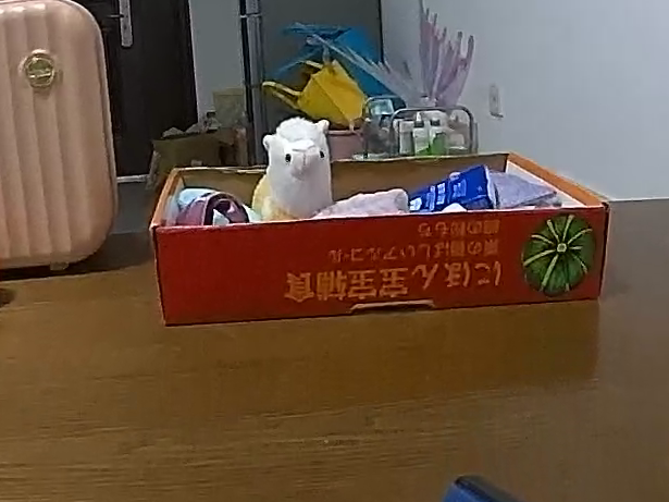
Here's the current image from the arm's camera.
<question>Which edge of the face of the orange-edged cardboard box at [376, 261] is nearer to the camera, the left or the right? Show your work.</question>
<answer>Normal (right, down, forward): (0.12, 0.32, -0.94)
Result: The left edge.</answer>
